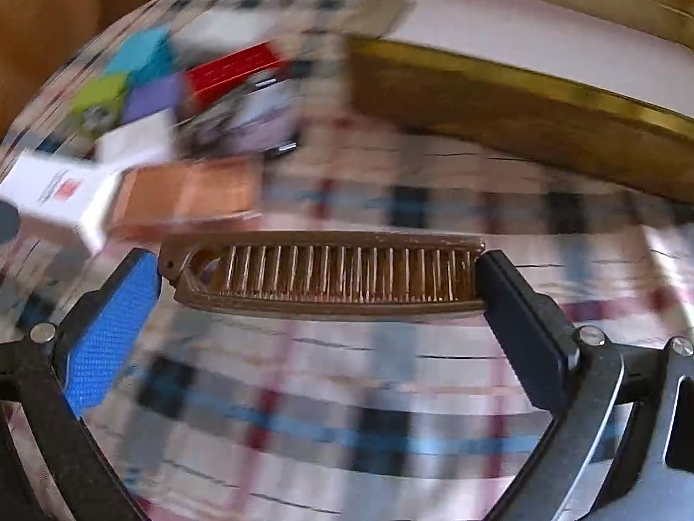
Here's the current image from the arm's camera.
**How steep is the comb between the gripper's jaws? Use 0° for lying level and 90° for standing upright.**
4°.

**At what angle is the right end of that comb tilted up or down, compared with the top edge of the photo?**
0°.

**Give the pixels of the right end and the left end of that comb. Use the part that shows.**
column 485, row 267 and column 158, row 270

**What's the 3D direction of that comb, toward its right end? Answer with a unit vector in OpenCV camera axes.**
x=1.00, y=-0.02, z=0.03

